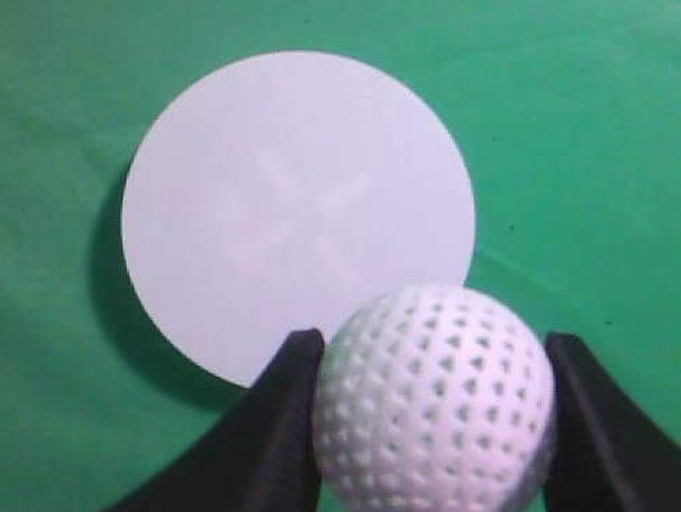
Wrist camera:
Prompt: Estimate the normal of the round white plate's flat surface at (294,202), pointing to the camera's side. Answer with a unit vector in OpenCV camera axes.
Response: x=-0.06, y=-0.04, z=-1.00

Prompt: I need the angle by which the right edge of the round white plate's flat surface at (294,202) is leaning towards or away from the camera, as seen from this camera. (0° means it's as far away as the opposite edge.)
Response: towards by 7°

